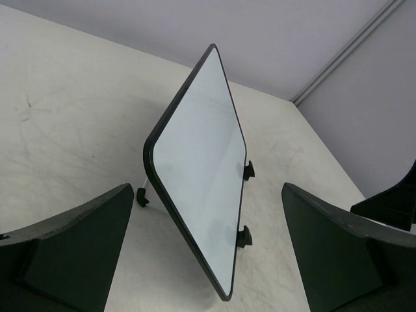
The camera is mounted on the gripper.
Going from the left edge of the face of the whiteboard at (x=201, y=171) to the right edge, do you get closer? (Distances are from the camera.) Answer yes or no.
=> no
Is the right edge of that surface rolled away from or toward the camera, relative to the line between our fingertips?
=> away
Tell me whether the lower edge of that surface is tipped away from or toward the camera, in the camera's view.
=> toward
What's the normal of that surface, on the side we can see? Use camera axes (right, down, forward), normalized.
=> [0.94, -0.15, -0.31]
